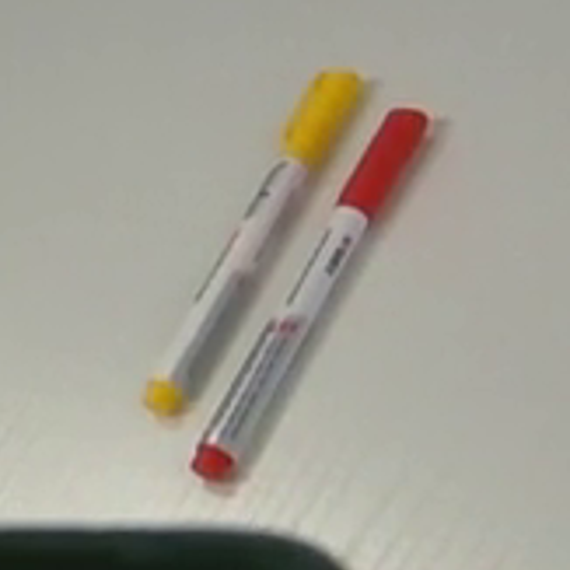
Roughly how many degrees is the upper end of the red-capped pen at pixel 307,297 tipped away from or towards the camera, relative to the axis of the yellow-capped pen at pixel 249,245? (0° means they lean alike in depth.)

2° away from the camera

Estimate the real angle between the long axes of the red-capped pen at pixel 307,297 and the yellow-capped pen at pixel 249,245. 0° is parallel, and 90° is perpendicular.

2°

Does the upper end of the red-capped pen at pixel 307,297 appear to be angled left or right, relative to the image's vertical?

right

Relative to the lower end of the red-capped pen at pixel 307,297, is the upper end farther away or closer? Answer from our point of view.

farther away

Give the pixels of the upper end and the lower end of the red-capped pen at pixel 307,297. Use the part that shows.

414,108 and 205,477

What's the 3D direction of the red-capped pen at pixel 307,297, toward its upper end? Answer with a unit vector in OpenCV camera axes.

x=0.40, y=-0.77, z=0.50

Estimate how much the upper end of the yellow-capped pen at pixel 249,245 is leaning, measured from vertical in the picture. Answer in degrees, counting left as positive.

-29

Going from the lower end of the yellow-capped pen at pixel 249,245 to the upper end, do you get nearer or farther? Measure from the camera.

farther

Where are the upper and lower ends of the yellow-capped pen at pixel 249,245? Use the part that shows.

346,69 and 156,413

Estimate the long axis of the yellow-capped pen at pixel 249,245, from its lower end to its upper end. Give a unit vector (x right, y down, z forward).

x=0.39, y=-0.79, z=0.47

